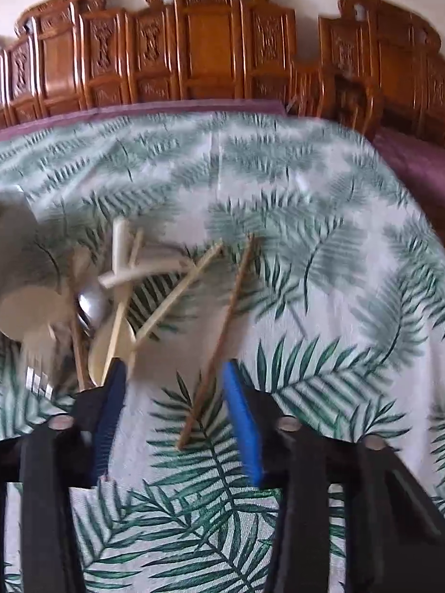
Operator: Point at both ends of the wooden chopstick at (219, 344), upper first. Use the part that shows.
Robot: (252, 236) and (179, 449)
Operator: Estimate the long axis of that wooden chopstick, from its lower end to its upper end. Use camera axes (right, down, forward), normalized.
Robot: (0.26, -0.75, 0.61)
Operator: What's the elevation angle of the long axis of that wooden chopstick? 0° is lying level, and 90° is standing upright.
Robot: 0°
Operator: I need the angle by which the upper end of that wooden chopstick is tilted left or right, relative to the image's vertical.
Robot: right by 19°
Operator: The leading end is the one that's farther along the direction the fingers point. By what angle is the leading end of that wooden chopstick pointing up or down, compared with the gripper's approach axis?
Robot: up by 38°
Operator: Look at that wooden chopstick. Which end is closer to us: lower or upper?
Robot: the lower end
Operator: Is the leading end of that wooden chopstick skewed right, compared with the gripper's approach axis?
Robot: yes
